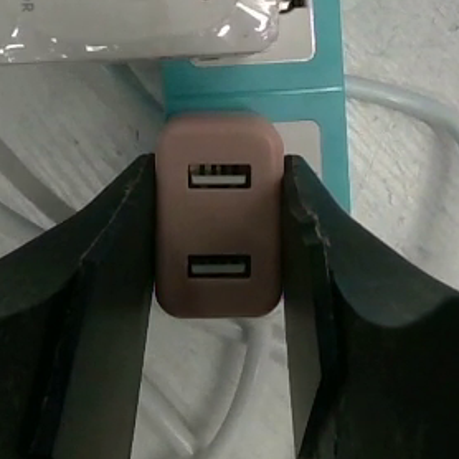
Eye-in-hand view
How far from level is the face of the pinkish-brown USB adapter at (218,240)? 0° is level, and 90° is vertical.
5 degrees
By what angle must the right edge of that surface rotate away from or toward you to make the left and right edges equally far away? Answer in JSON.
{"turn": "away", "degrees": 3}
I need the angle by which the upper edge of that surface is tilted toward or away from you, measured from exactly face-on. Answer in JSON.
{"direction": "toward", "degrees": 18}
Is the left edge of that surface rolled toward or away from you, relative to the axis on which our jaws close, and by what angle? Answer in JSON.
{"direction": "none", "degrees": 0}
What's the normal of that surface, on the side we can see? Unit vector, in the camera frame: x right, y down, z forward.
x=-0.03, y=0.29, z=-0.96
